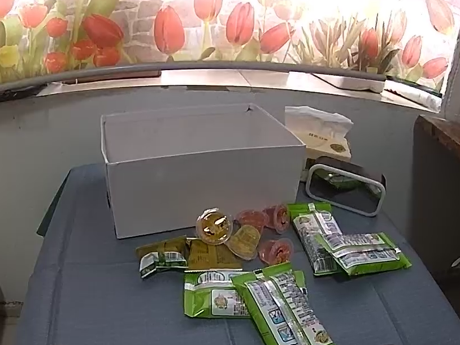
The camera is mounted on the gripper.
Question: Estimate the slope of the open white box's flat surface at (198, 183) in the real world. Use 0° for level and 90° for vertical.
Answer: 89°

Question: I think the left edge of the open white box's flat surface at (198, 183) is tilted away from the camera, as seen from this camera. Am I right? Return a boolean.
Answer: False

